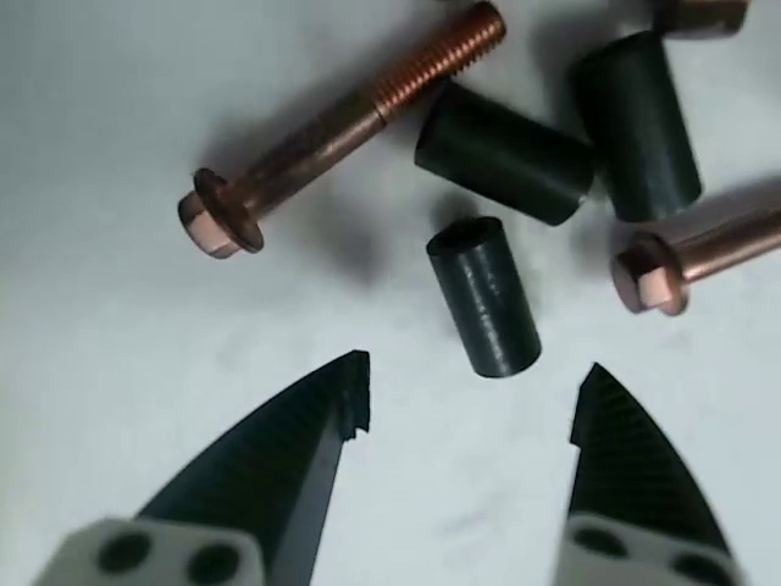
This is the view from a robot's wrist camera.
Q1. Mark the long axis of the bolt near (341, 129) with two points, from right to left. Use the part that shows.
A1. (498, 10) and (192, 239)

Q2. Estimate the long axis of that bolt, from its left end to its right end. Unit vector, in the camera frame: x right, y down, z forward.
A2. x=0.81, y=-0.57, z=-0.11

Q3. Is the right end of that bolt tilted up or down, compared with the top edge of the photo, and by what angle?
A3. up by 37 degrees

